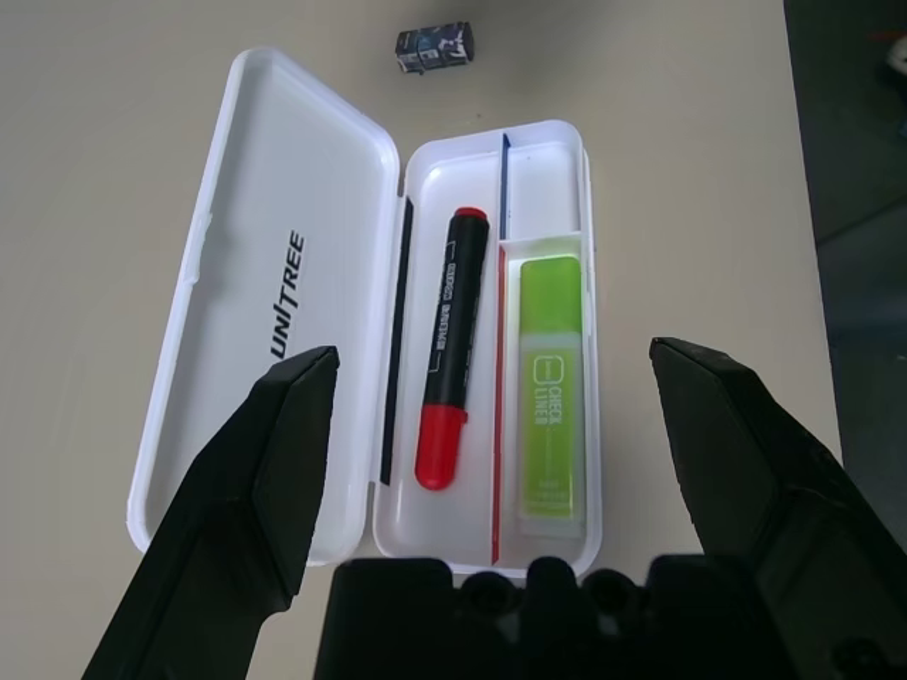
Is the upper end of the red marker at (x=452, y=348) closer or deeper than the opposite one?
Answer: deeper
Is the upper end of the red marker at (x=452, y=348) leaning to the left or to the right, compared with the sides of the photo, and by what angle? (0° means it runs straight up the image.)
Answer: 9 deg to the right
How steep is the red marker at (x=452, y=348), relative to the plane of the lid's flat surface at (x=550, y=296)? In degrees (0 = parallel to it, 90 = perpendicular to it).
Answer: 5 deg
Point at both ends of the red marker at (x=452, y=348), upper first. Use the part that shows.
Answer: (x=475, y=208) and (x=430, y=489)
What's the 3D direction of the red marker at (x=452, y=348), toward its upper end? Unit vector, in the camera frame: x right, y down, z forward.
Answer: [0.16, -0.97, 0.16]
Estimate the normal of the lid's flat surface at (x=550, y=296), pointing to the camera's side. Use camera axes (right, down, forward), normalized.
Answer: [-0.31, -0.29, -0.91]
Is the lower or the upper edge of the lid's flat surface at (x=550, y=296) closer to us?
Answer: the lower edge
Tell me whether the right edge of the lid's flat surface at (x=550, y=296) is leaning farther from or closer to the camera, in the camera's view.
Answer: closer to the camera
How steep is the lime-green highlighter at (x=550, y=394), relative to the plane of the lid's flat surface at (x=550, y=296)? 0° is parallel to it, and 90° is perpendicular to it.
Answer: 2 deg
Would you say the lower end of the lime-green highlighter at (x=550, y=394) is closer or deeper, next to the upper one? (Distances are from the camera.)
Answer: closer
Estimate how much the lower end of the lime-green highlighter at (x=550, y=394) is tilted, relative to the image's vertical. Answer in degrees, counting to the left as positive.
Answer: 0
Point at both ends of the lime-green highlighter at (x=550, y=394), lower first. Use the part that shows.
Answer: (x=550, y=537) and (x=551, y=257)
